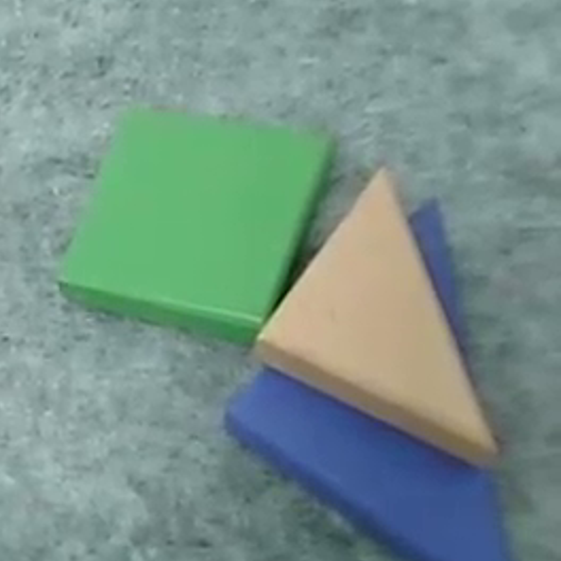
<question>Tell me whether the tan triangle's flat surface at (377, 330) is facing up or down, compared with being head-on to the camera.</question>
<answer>up</answer>
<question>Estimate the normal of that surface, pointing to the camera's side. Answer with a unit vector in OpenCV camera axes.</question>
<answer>[0.07, -0.49, -0.87]</answer>
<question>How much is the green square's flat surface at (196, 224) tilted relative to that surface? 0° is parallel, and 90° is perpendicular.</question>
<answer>2°</answer>
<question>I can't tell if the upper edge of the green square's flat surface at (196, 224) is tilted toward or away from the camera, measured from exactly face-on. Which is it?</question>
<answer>away from the camera</answer>
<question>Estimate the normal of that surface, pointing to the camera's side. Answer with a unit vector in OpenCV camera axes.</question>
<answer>[0.08, -0.46, -0.88]</answer>
